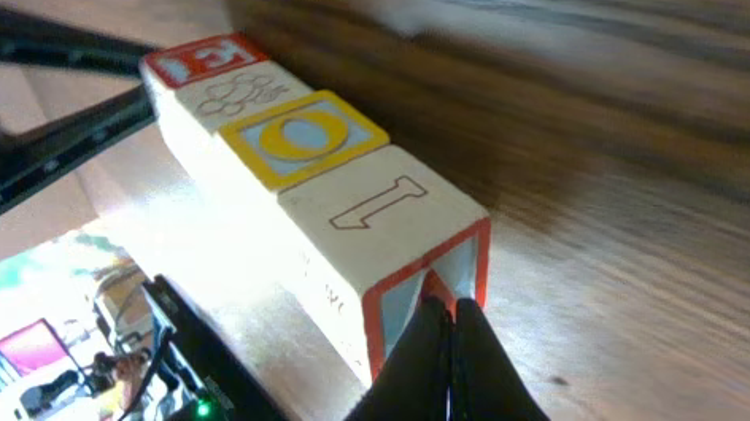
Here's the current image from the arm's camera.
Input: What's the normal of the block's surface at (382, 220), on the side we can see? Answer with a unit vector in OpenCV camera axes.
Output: (-0.06, -0.73, -0.68)
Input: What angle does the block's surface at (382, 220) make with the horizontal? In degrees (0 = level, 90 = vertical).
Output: 89 deg
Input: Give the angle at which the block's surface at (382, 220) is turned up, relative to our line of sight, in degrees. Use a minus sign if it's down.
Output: 46
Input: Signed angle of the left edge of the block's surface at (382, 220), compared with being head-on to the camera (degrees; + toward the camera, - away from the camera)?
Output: -4
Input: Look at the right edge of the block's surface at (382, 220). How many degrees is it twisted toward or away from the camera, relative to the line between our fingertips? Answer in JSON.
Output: {"direction": "away", "degrees": 1}
